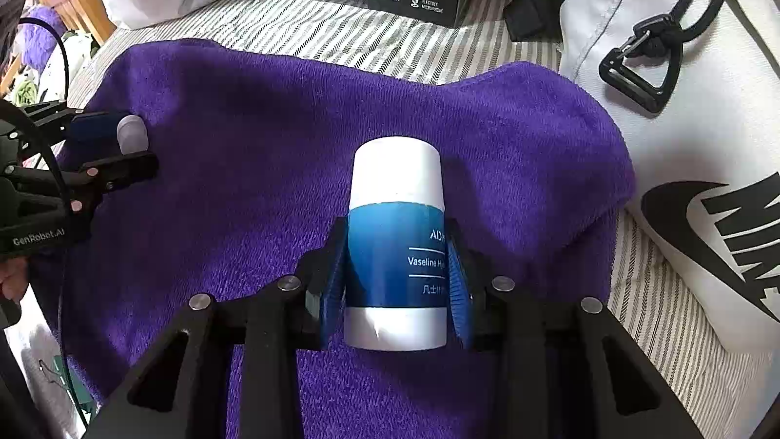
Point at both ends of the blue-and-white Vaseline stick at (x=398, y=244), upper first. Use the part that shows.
(x=398, y=137) and (x=397, y=350)
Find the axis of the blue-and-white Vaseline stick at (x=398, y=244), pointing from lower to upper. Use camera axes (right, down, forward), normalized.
(0.02, -0.96, 0.29)
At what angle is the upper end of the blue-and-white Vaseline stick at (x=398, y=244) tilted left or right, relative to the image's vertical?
0°
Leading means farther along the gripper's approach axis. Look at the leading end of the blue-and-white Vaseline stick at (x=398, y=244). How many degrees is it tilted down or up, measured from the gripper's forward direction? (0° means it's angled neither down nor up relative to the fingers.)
Up by 45°
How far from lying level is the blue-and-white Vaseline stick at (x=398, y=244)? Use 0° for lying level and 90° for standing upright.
2°
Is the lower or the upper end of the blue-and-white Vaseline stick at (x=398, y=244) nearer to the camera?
Lower
